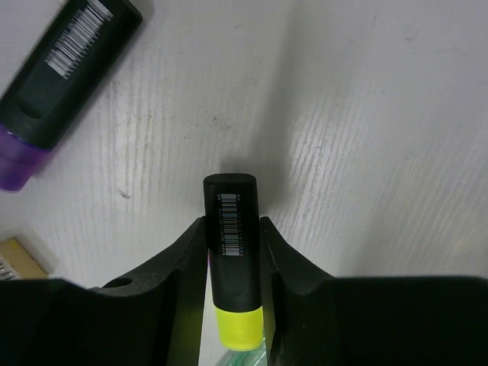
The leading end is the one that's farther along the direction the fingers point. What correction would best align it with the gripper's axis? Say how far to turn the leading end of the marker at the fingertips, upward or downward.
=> turn it downward by 62 deg
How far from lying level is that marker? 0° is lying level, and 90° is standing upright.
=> 4 deg
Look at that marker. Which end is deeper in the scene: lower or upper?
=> the lower end
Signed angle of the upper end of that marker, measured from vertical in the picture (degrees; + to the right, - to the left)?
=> -3
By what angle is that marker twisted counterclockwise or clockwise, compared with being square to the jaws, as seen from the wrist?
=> counterclockwise by 1 deg
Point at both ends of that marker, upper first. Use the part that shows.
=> 230,173 and 239,351
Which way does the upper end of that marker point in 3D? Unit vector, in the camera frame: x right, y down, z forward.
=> x=-0.03, y=-0.93, z=-0.36
